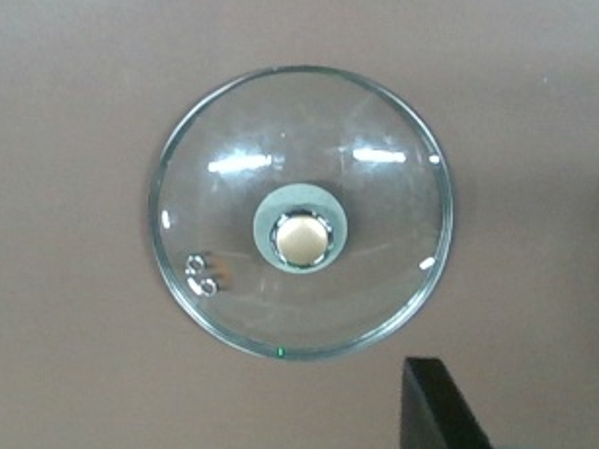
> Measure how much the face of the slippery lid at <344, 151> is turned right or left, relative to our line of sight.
Right by 7°.
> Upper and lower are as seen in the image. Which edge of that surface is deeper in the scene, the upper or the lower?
Lower.
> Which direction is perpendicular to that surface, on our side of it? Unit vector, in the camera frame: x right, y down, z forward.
x=0.05, y=0.27, z=-0.96
